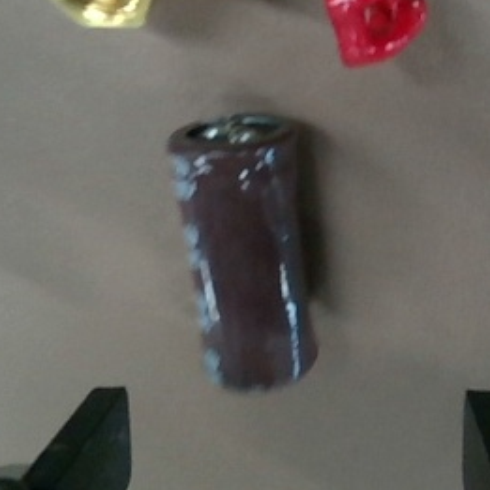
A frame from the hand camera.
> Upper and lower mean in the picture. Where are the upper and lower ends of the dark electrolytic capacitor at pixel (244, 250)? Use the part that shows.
(227, 115) and (262, 388)
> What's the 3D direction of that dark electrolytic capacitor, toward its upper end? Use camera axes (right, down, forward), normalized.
x=-0.12, y=-0.91, z=-0.39
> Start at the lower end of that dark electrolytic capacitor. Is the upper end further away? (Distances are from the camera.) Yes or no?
no
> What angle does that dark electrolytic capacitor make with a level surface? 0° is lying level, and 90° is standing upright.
2 degrees
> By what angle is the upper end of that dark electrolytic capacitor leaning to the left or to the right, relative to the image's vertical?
left by 7 degrees
